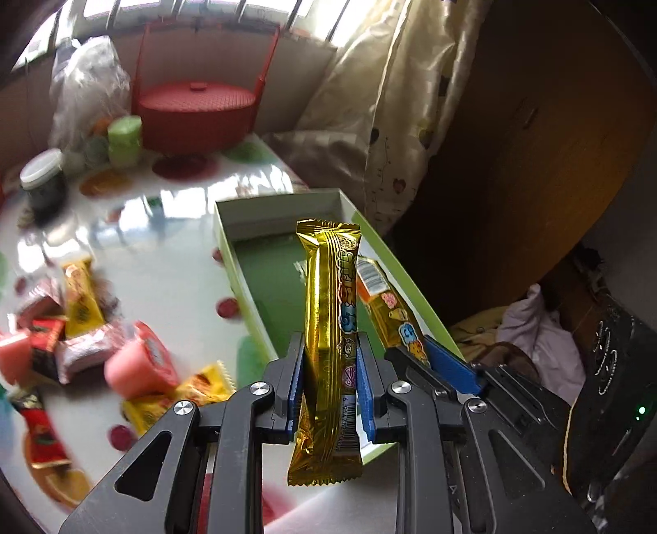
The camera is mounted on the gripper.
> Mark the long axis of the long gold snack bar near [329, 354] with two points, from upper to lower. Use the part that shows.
[332, 220] and [325, 487]
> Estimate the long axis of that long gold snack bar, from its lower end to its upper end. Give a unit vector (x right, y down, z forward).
x=0.02, y=-0.92, z=0.40
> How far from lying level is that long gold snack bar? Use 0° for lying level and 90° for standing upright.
17°
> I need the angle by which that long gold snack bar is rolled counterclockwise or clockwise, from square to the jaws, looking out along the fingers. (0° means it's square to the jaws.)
CW by 2°
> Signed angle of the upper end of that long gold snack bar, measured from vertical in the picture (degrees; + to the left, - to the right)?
-1
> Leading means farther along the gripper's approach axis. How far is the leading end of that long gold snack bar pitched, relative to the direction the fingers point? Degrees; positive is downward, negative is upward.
-53
